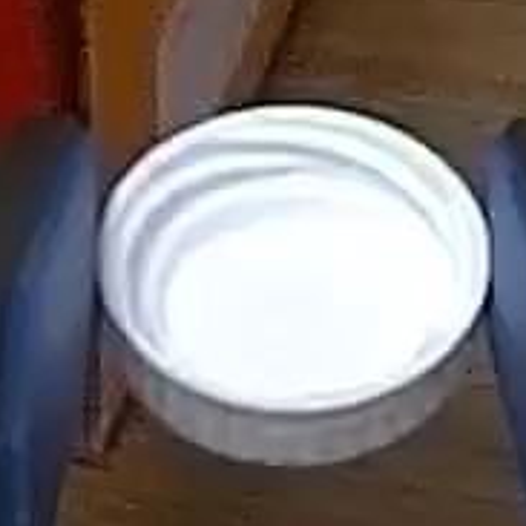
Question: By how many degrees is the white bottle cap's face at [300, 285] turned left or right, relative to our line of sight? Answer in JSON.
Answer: {"direction": "right", "degrees": 1}

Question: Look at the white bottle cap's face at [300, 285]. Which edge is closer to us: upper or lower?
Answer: lower

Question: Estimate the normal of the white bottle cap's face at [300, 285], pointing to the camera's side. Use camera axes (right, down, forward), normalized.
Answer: (0.00, -0.52, -0.85)

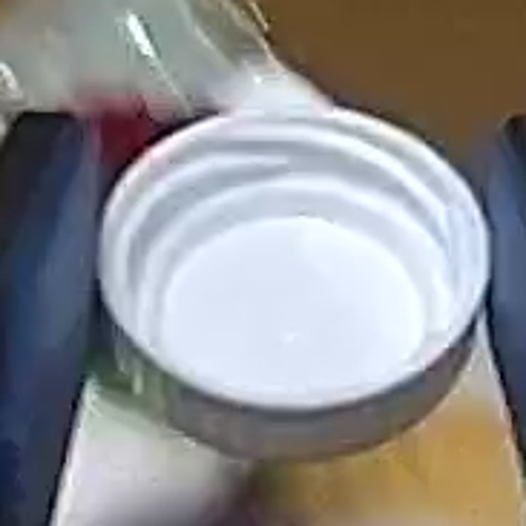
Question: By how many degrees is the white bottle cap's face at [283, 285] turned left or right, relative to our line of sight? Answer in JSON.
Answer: {"direction": "right", "degrees": 5}

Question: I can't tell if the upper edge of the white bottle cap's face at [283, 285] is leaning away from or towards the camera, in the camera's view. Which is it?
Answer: away

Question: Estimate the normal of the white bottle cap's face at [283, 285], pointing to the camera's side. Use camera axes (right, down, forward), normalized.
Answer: (0.07, -0.39, -0.92)

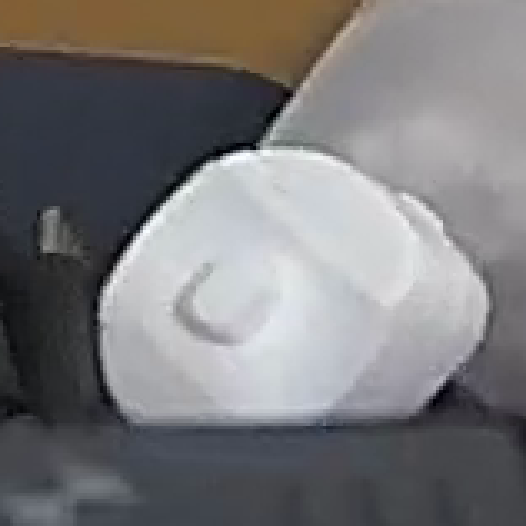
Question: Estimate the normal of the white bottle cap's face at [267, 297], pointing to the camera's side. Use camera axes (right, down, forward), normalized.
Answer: (-0.16, -0.38, -0.91)

